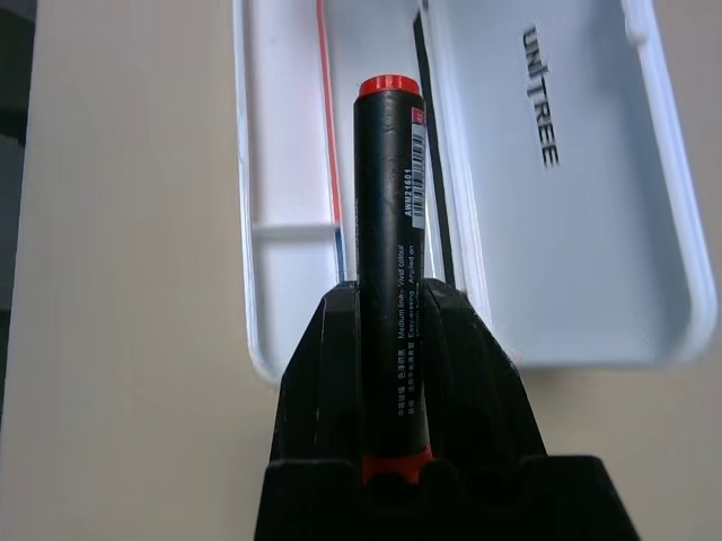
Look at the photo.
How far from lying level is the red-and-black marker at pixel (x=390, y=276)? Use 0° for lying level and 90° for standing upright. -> 6°
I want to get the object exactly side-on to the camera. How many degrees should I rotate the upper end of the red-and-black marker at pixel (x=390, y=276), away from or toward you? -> turn it toward me by 3°
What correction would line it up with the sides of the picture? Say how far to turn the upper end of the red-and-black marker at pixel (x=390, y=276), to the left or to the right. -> turn it right by 1°
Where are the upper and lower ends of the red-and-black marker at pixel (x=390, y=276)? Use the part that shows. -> (x=386, y=75) and (x=393, y=481)
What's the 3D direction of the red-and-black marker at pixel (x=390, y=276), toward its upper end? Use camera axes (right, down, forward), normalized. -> (-0.01, -1.00, 0.06)
